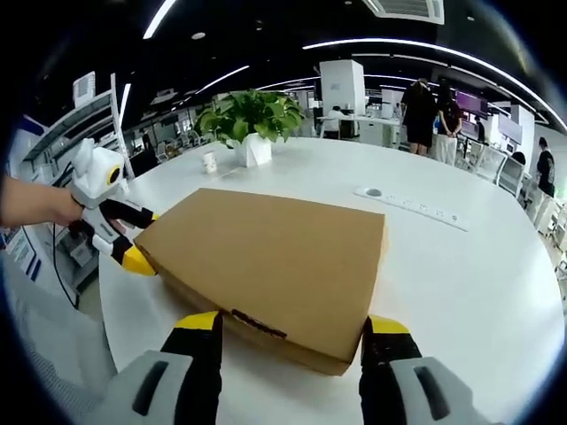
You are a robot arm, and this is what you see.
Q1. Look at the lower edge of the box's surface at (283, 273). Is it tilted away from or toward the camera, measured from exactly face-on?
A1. Toward

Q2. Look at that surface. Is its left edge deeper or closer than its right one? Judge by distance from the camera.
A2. Deeper

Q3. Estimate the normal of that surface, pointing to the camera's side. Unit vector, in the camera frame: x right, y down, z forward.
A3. [-0.14, -0.85, -0.52]

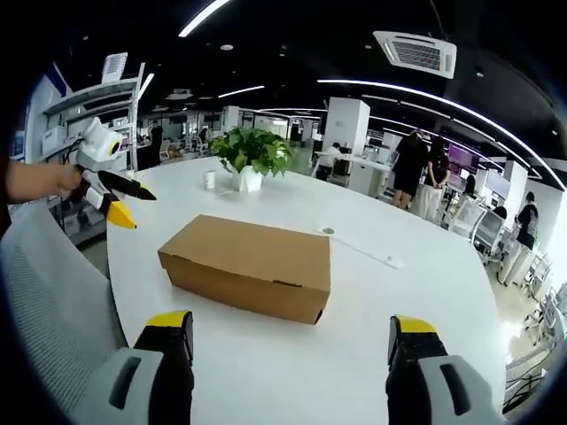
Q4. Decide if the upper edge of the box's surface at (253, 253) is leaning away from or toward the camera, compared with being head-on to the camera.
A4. Away

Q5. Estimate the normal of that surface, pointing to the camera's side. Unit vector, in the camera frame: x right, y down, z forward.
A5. [0.09, -0.91, -0.41]

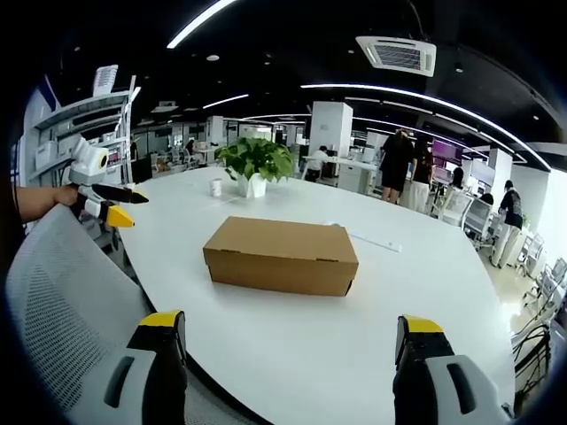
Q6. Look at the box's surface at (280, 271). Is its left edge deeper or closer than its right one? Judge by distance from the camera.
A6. Deeper

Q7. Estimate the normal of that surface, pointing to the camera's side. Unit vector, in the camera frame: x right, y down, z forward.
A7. [-0.11, 0.39, -0.91]

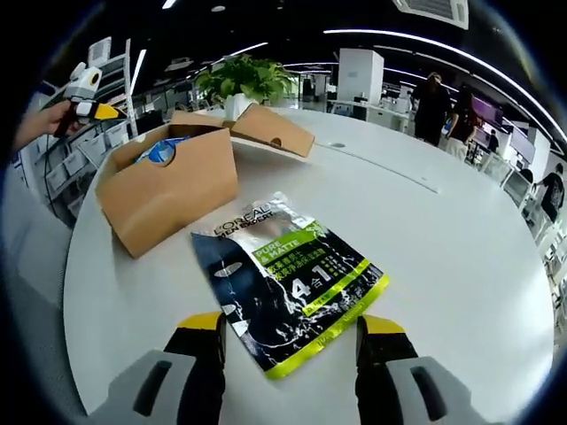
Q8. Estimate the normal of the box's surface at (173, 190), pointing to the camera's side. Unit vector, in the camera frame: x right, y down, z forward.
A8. [0.71, 0.40, -0.57]

